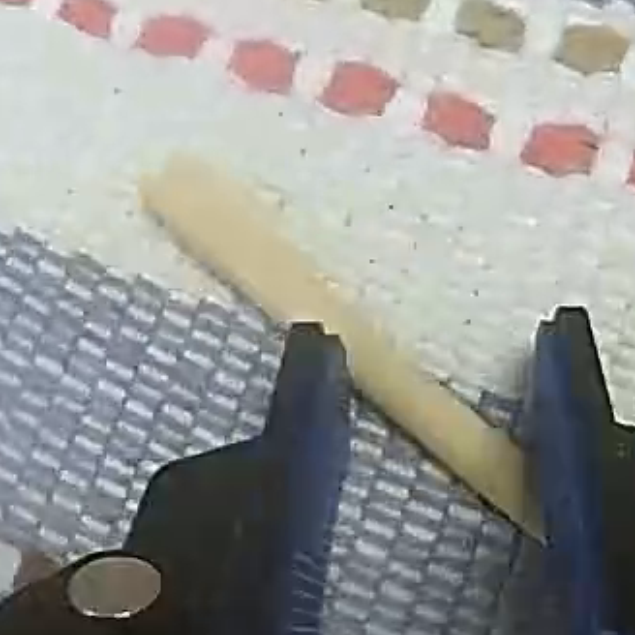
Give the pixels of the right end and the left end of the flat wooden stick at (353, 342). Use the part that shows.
(553, 519) and (159, 158)

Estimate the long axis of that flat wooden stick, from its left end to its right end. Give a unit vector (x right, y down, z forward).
[0.69, 0.65, -0.32]

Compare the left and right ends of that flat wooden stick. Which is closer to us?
The right end

